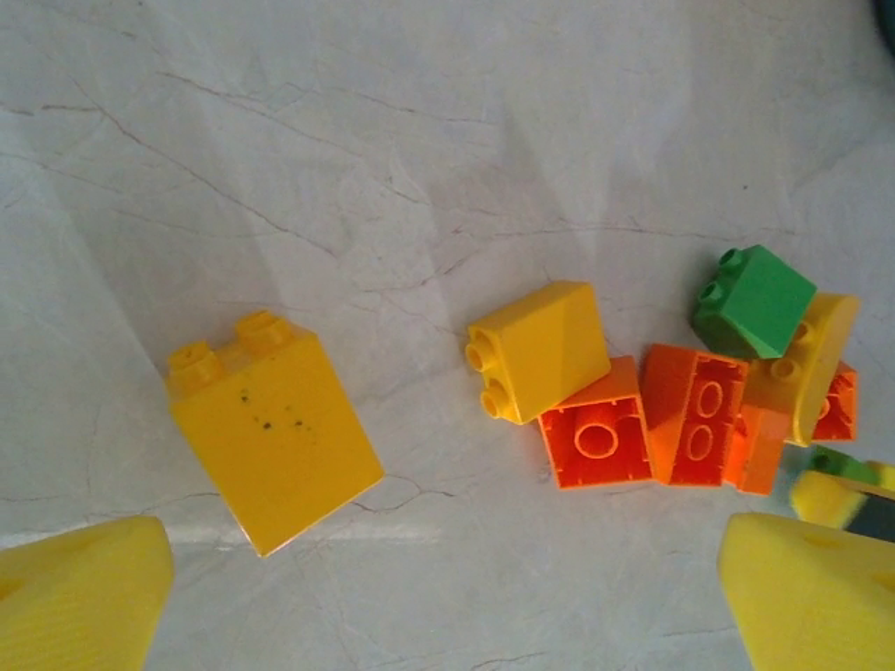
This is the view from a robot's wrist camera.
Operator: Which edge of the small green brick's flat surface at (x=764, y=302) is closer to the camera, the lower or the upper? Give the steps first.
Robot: Normal (right, down, forward): [0.16, -0.14, -0.98]
Result: lower
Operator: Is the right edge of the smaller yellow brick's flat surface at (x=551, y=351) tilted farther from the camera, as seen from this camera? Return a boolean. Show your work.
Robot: Normal (right, down, forward): [0.48, 0.12, -0.87]
Result: true
